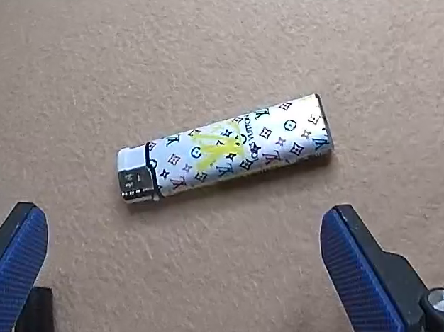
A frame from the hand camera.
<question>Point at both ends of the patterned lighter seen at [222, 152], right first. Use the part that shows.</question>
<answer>[327, 122] and [116, 180]</answer>
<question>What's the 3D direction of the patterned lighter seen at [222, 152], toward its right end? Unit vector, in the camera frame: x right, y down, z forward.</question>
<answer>(0.94, -0.25, -0.24)</answer>
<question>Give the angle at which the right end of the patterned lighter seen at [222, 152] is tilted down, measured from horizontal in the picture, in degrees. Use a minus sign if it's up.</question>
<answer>-15</answer>
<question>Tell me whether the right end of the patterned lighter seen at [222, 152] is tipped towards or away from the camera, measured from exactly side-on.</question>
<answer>towards the camera</answer>
